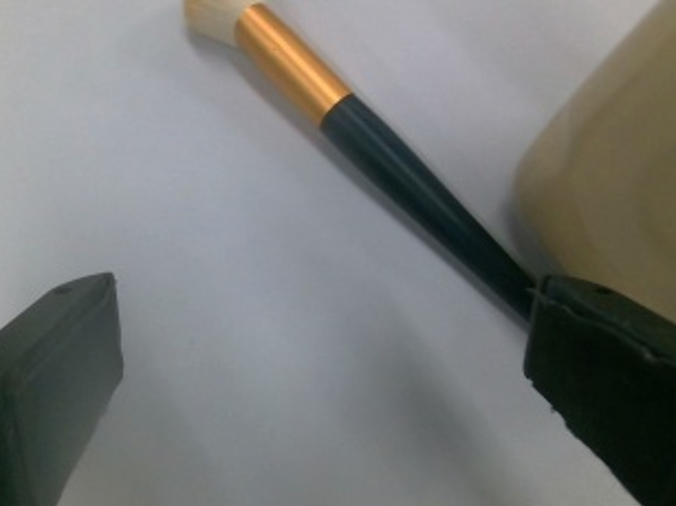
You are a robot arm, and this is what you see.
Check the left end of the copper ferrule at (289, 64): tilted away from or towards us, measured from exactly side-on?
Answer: Away.
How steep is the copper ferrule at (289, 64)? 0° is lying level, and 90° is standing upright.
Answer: 3°.
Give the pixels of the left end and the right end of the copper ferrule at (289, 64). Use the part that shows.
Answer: (240, 17) and (336, 108)
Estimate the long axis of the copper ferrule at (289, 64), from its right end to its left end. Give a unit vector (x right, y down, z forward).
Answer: [-0.70, -0.71, 0.10]
